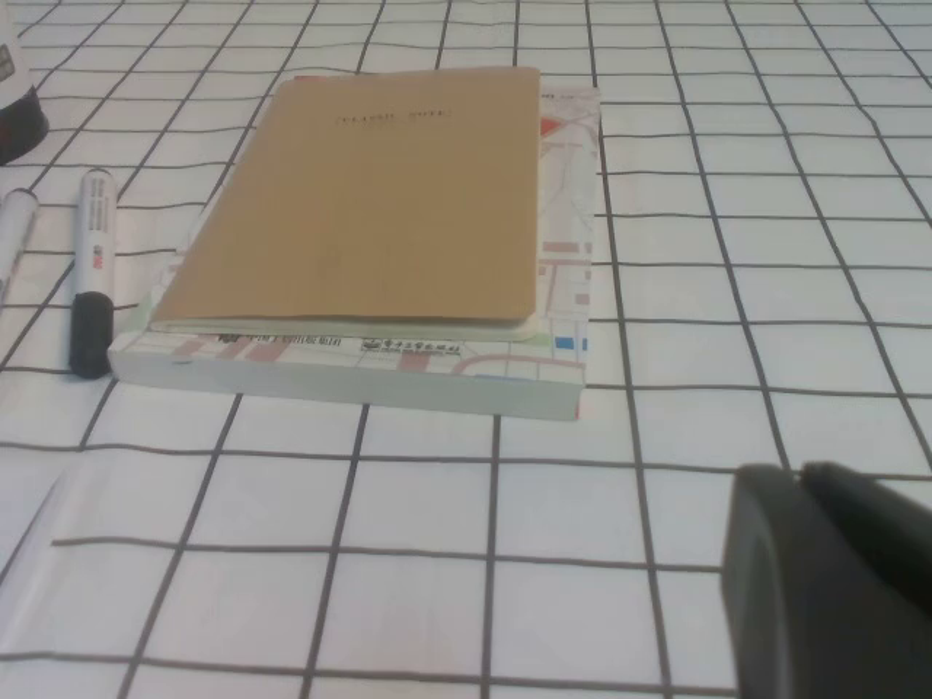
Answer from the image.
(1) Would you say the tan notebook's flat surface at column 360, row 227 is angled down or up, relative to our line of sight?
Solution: Up.
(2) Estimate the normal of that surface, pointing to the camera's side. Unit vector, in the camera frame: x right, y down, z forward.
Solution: (-0.04, -0.75, -0.66)
